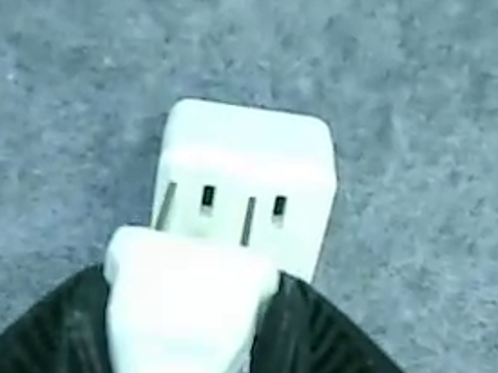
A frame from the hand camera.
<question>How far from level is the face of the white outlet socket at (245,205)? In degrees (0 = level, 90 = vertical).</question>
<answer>3°</answer>
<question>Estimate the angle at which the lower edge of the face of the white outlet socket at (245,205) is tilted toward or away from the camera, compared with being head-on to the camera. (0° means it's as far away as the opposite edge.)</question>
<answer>29° away</answer>
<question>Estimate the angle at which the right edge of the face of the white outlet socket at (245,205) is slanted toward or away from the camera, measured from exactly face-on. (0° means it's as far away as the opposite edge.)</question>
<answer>2° away</answer>
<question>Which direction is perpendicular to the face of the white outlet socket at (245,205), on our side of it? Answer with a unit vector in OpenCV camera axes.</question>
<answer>[0.03, 0.46, -0.89]</answer>
